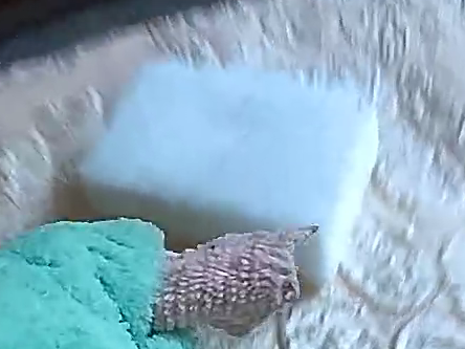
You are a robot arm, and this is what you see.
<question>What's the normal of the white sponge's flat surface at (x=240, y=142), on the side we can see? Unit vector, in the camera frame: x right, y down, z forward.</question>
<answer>[-0.22, -0.59, -0.77]</answer>
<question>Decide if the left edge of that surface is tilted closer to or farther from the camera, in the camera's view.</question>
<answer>Farther</answer>
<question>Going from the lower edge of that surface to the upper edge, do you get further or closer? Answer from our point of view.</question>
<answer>Further</answer>
